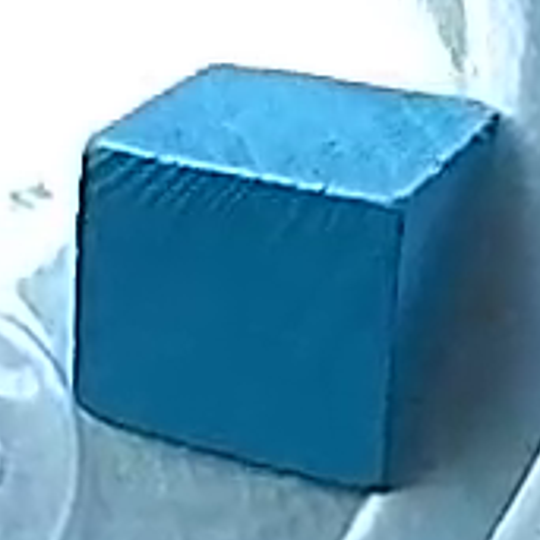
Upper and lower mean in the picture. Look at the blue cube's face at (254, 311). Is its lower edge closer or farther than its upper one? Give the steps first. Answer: Normal (right, down, forward): (-0.36, 0.33, -0.87)
Result: farther
